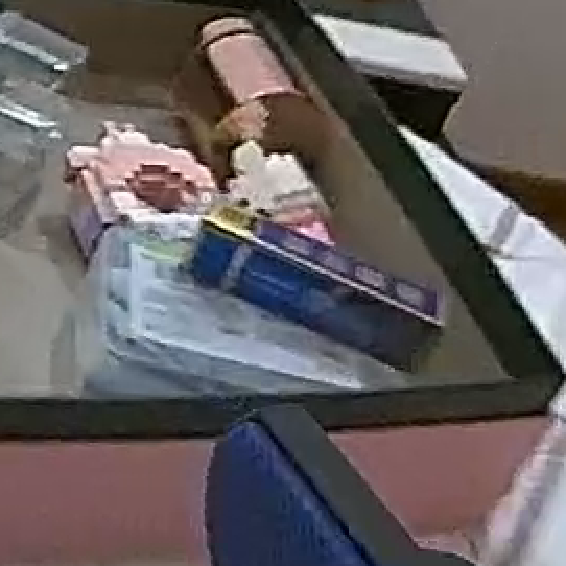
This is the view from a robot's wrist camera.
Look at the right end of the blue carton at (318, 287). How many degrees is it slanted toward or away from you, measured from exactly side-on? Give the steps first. Ends: right (438, 337); left (197, 237)
Axis, left to right (right, down, forward): [0.92, 0.38, 0.10]
Result: 7° away from me
